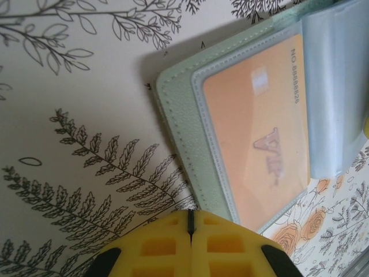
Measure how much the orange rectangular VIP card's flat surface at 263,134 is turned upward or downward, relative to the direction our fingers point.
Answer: Upward by 8°
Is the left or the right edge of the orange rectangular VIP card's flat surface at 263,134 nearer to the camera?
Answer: The left edge
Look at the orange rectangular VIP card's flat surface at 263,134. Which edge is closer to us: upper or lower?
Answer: The upper edge
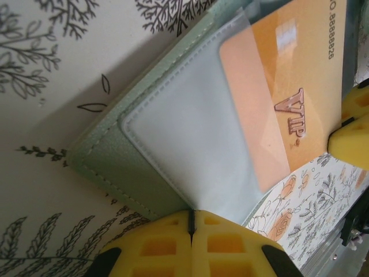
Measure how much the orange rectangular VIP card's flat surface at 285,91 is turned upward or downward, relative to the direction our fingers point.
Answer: Downward by 5°
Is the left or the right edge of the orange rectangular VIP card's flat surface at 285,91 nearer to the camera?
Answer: The left edge
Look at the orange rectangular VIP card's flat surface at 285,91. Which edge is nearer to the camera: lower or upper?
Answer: The upper edge
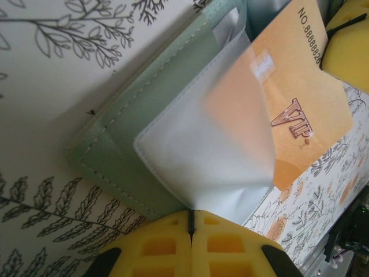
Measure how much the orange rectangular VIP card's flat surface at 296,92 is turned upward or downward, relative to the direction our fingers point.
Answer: Downward by 5°
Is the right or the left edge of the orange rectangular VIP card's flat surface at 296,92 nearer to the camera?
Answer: The left edge
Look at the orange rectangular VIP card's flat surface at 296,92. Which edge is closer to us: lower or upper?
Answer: The upper edge
